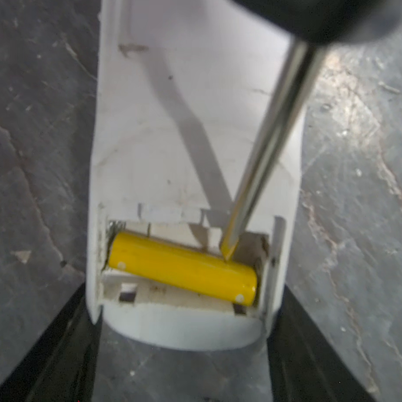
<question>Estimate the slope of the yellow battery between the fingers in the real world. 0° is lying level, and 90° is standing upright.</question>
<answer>4°</answer>
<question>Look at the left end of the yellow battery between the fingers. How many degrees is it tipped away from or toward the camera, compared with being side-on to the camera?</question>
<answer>Toward by 4°</answer>
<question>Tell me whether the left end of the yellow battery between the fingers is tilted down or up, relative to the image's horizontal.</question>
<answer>Up</answer>
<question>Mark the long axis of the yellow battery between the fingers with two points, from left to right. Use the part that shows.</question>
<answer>(110, 249) and (256, 289)</answer>
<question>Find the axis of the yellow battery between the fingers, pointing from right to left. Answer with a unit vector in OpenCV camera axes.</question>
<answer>(-0.97, -0.23, -0.08)</answer>
